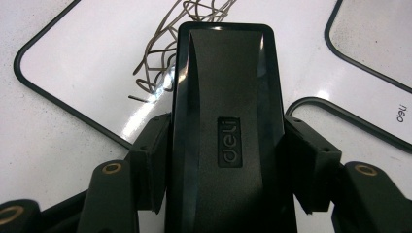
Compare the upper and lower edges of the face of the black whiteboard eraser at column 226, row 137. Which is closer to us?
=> Lower.
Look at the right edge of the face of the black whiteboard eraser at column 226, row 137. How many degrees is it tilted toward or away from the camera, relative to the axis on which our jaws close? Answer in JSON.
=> {"direction": "away", "degrees": 3}
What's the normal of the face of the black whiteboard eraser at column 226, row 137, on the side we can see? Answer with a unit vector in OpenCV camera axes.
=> (0.05, -0.33, -0.94)
